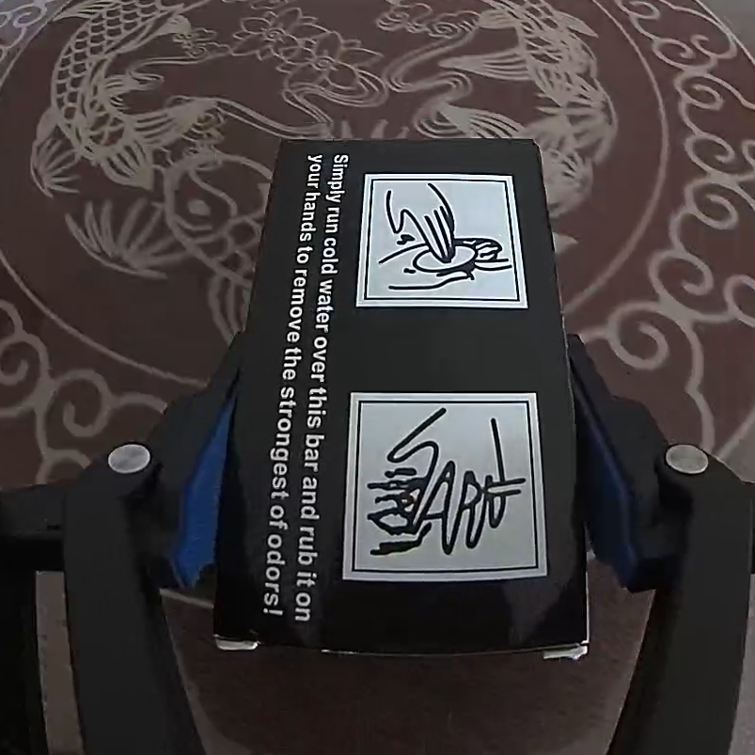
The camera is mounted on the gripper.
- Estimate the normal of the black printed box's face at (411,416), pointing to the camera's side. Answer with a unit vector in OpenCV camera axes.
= (-0.06, -0.31, -0.95)
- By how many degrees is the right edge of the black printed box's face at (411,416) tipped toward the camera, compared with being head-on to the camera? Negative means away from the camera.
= 1
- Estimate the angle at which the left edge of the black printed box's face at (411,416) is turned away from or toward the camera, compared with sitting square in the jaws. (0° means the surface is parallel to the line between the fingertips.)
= 2° away
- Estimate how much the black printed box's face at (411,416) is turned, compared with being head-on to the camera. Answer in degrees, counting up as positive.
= 14
